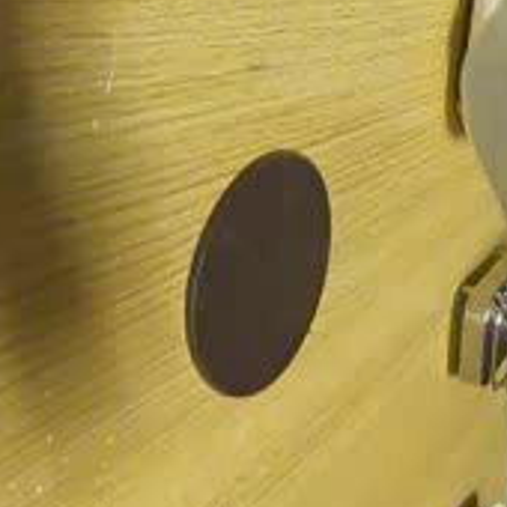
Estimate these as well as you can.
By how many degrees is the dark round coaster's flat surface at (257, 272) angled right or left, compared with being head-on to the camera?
60 degrees right
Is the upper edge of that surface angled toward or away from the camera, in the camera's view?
toward
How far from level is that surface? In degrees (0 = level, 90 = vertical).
1 degree
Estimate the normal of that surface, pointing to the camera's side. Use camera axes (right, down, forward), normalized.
(0.83, 0.24, -0.50)
